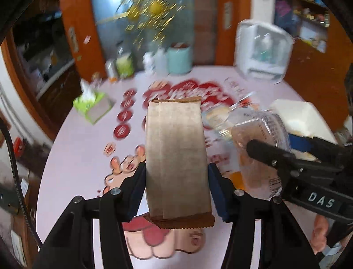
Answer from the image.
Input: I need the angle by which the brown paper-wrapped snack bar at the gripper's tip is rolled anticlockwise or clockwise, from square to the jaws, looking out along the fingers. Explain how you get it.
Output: Ends: upper (171, 98); lower (181, 230)
Axis, lower to upper (right, down, forward): x=-0.08, y=-0.93, z=0.35
Fingers: x=-0.02, y=-0.28, z=0.96
Result: anticlockwise by 6 degrees
